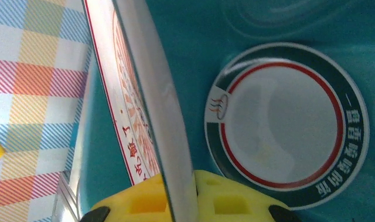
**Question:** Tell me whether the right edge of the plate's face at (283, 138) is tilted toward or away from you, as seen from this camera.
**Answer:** Toward me.

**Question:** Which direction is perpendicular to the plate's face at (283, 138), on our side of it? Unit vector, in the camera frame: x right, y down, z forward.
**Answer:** [-0.66, -0.05, -0.75]

